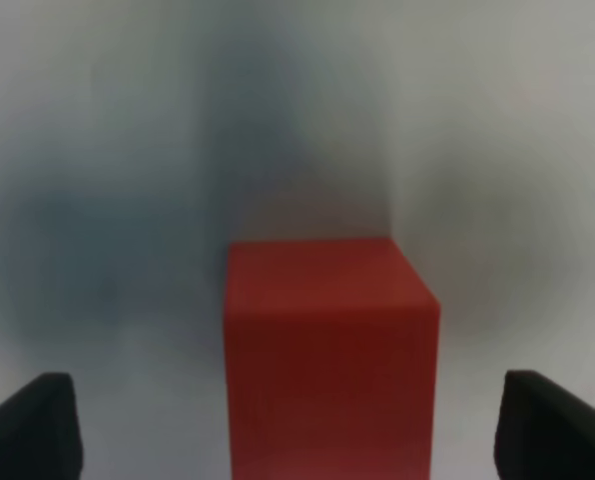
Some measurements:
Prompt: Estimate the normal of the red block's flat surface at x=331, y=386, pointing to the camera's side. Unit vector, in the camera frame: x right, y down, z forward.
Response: (0.06, 0.25, -0.97)

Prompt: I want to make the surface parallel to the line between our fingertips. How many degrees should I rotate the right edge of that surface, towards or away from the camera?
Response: turn it 2° towards the camera

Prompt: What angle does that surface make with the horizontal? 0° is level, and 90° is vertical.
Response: 2°

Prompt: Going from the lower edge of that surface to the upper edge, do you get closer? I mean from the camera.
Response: yes

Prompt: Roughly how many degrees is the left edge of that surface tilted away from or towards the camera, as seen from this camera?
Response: 7° towards

